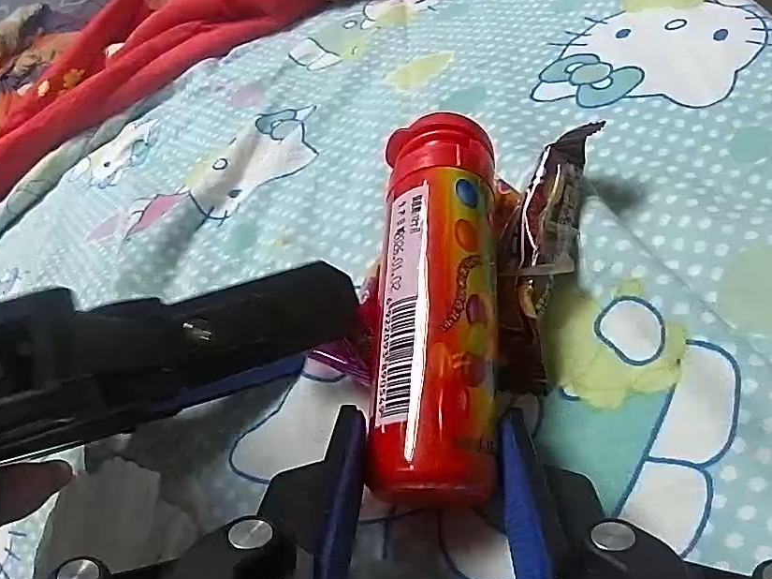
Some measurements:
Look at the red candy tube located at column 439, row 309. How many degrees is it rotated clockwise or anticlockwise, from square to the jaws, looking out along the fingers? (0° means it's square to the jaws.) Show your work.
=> Ends: upper column 442, row 113; lower column 434, row 505
Axis, lower to upper (right, down, forward): (0.06, -0.88, 0.46)
Fingers: (0.07, -0.27, 0.96)
Result: 2 degrees clockwise
